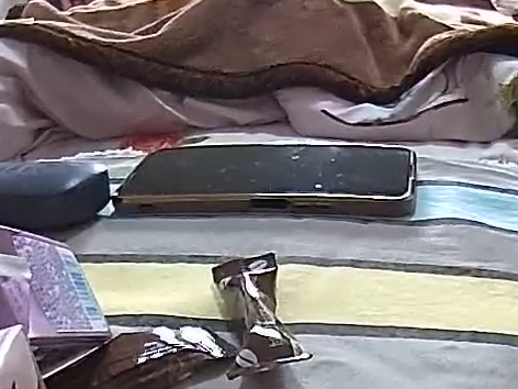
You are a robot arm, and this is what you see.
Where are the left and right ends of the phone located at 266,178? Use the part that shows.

115,184 and 417,182

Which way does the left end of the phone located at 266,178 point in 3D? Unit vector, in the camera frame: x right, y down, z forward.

(-0.97, 0.01, 0.23)

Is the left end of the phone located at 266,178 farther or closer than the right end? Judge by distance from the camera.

farther

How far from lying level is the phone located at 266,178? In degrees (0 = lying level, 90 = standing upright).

0°

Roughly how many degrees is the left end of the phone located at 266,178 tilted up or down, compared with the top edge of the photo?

0°

